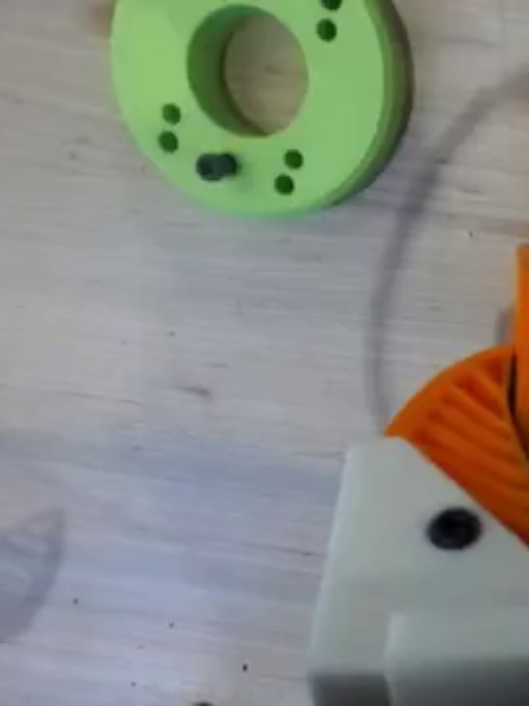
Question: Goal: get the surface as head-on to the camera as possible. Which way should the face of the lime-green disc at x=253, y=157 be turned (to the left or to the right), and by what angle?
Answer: turn it 25 degrees right

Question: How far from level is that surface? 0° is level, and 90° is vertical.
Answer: 1 degree

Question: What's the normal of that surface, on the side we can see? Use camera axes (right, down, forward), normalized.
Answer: x=-0.41, y=0.29, z=-0.86

